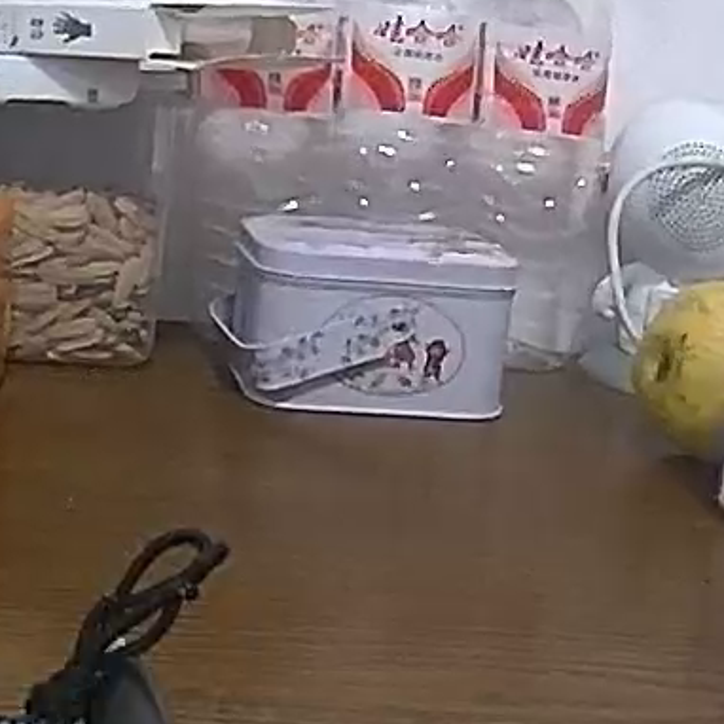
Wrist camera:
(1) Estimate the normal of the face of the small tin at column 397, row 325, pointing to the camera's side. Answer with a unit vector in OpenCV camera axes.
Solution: x=0.27, y=0.21, z=-0.94
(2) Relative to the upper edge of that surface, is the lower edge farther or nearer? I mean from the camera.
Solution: Farther.
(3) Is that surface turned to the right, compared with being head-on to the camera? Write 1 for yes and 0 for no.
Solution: 1
